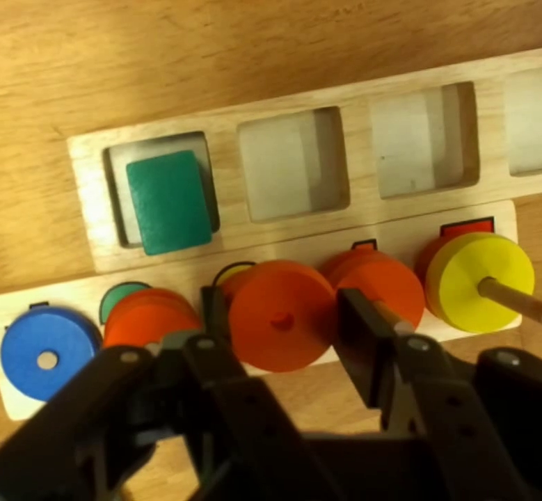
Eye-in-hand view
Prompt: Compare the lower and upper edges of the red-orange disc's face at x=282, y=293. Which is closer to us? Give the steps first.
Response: Normal (right, down, forward): x=0.12, y=0.14, z=-0.98
Result: The upper edge.

